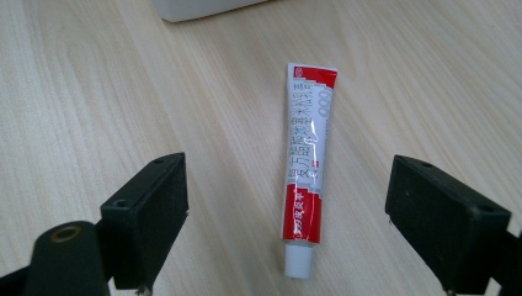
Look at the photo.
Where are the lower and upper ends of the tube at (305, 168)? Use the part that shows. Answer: (297, 278) and (313, 63)
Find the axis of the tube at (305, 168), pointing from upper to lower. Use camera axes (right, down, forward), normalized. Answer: [-0.13, 0.93, -0.34]
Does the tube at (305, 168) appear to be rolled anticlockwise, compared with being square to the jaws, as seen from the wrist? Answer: nope
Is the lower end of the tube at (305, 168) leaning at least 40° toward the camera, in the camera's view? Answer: nope
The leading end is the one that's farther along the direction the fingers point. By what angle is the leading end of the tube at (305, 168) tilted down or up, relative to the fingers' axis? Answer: up by 52°
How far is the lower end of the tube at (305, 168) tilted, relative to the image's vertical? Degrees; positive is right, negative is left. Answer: -4
